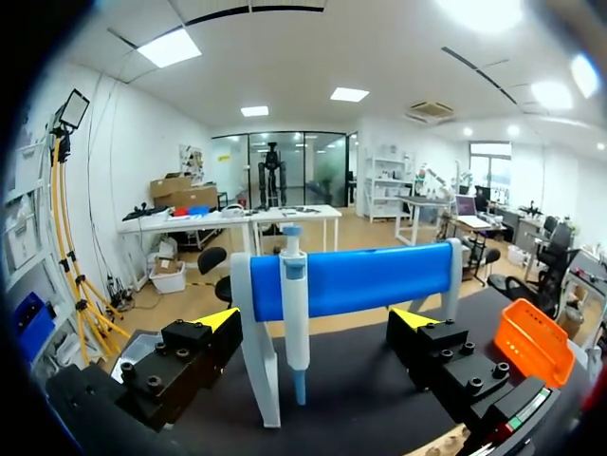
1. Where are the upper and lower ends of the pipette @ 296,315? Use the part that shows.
292,224 and 302,405
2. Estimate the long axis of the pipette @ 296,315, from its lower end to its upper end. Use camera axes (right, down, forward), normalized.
[-0.02, -1.00, -0.04]
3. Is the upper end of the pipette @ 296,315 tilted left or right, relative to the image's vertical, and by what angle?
left by 3°
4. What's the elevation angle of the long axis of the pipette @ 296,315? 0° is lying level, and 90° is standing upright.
76°
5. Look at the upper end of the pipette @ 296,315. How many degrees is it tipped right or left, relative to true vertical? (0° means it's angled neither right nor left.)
right by 1°
